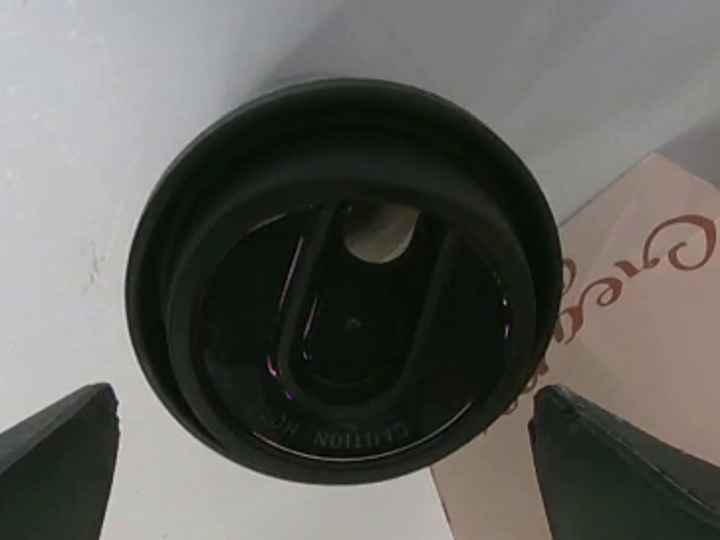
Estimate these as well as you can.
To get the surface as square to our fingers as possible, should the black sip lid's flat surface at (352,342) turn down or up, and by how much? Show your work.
Normal (right, down, forward): (0.10, 0.38, -0.92)
Fingers: (-0.03, -0.75, 0.66)
Result: turn it down by 26 deg
